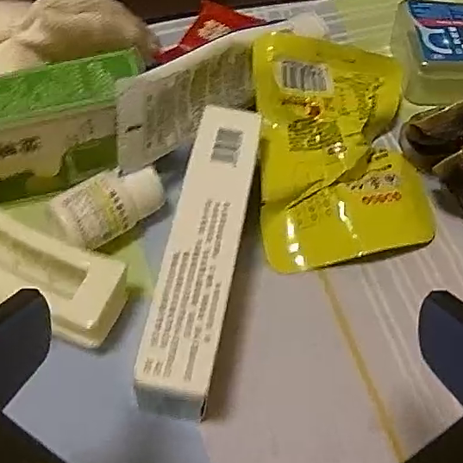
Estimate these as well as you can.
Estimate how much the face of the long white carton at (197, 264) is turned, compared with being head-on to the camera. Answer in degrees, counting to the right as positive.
0

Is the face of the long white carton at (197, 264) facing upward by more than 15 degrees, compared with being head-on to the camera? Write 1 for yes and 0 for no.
1

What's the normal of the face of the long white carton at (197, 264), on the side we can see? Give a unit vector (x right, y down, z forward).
[0.05, -0.50, -0.87]

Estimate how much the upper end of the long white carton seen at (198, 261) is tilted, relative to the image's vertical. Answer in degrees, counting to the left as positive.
-13

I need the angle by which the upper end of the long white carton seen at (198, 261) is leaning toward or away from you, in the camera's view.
29 degrees away from me

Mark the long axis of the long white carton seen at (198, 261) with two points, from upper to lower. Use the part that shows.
(233, 108) and (164, 414)

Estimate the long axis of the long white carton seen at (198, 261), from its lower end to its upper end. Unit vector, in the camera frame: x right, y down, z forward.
[0.17, -0.85, 0.50]

